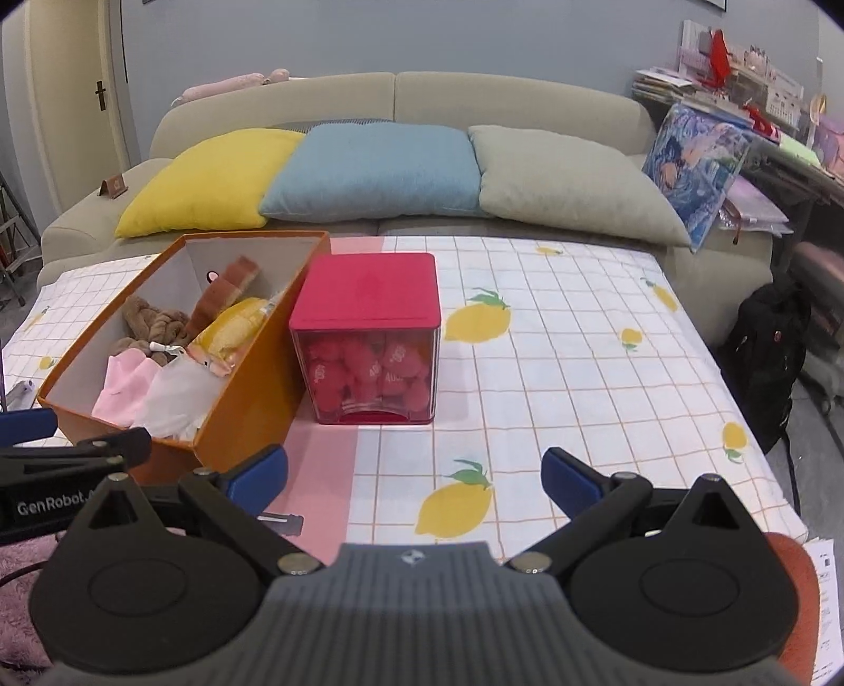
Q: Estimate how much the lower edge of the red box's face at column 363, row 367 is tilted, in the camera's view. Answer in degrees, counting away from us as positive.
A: 42
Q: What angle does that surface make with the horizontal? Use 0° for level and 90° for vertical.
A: 88 degrees
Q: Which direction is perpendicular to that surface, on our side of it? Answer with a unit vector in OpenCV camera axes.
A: [0.06, 0.62, -0.78]
